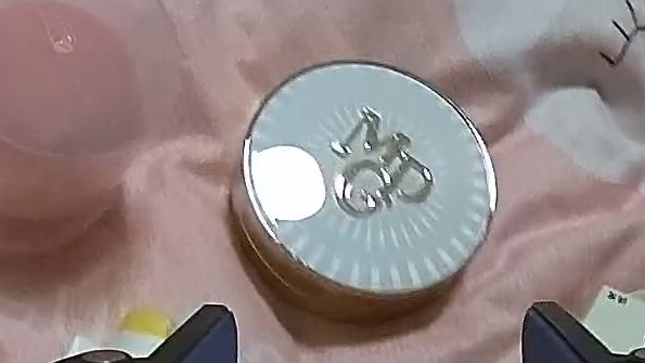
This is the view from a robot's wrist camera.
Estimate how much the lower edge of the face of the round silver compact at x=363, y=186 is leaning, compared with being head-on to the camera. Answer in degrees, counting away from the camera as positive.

-27

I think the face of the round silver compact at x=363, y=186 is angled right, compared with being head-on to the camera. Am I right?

Yes

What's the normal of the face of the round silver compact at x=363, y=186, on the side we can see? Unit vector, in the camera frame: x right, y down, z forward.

[0.24, -0.44, -0.87]

